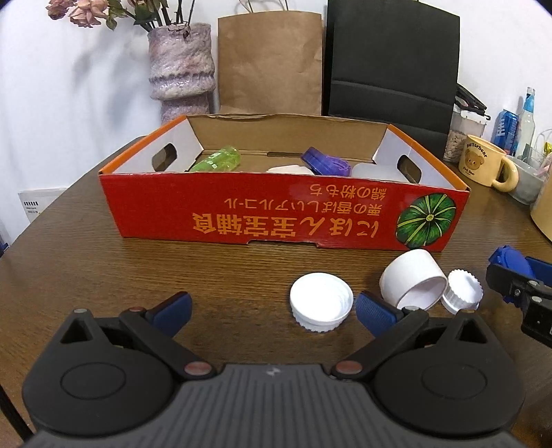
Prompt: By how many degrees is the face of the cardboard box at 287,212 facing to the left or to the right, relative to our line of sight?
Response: 0 degrees

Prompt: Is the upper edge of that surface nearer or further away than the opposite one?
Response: nearer

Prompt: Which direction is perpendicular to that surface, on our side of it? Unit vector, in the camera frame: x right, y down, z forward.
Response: (-0.04, 0.62, -0.78)

